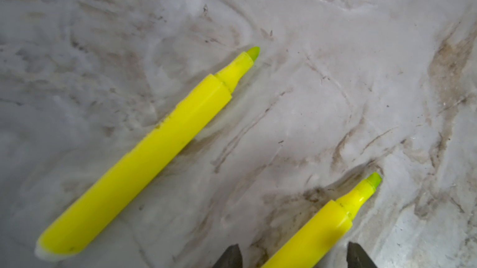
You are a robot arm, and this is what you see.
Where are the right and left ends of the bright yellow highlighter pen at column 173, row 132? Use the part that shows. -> column 259, row 47 and column 45, row 261
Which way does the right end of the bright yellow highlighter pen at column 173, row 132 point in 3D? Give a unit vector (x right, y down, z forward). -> [0.69, -0.72, 0.01]
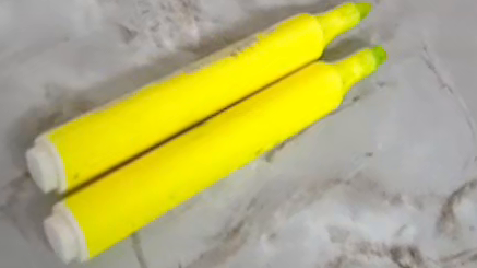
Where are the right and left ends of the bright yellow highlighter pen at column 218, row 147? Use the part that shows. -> column 383, row 49 and column 52, row 245
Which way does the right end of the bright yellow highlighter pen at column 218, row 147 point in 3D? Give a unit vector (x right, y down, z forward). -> [0.76, -0.42, 0.49]
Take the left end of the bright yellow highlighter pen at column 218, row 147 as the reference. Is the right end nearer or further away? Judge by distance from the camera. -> Further away.
